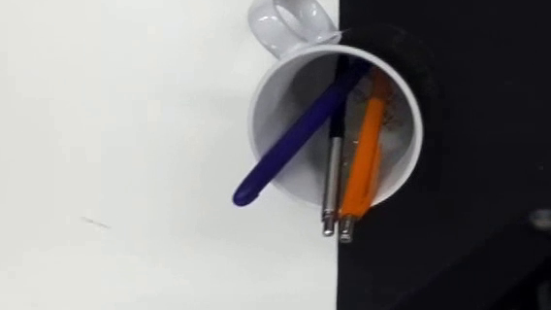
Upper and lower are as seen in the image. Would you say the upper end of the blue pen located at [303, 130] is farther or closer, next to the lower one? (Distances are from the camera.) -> Farther
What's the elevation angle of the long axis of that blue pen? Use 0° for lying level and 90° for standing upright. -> 52°
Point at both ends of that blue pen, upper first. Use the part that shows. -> [366, 61] and [234, 204]
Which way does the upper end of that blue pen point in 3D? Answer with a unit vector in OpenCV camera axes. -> [0.58, -0.68, 0.45]
